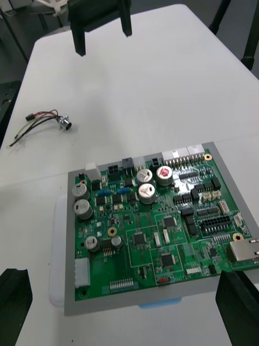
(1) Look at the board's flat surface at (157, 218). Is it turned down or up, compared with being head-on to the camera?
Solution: up
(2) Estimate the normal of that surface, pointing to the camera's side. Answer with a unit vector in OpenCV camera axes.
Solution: x=-0.16, y=-0.56, z=-0.81
